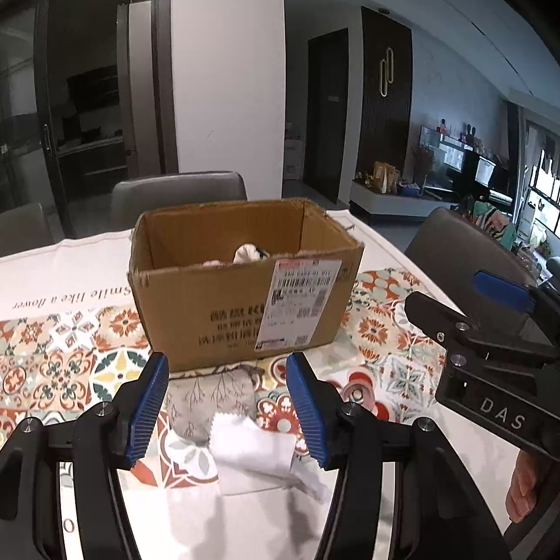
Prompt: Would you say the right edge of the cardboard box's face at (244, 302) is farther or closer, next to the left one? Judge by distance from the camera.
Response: farther

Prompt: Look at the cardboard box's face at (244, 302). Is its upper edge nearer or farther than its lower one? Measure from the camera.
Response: nearer

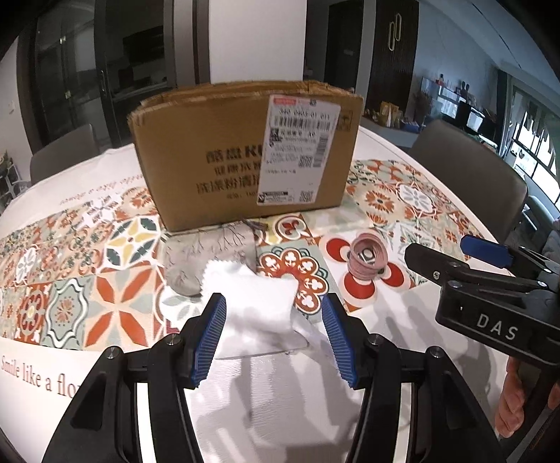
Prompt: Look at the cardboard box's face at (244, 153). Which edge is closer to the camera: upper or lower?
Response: the upper edge

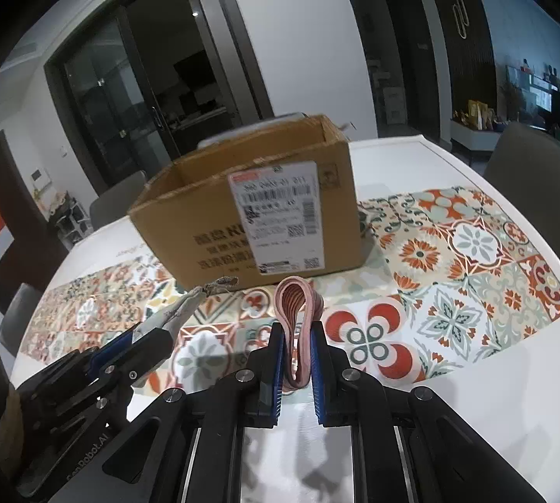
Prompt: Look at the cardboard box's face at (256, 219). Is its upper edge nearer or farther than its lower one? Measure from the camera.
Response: nearer

